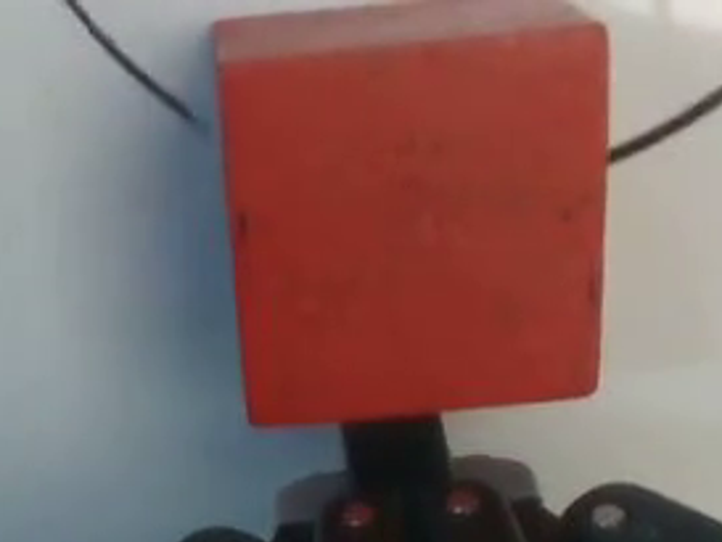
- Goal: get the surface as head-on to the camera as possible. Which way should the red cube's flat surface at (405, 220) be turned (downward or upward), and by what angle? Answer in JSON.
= {"turn": "up", "degrees": 12}
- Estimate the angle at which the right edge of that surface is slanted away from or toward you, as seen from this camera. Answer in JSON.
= {"direction": "away", "degrees": 2}
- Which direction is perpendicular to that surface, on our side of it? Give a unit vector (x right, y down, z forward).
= [0.00, 0.23, -0.97]
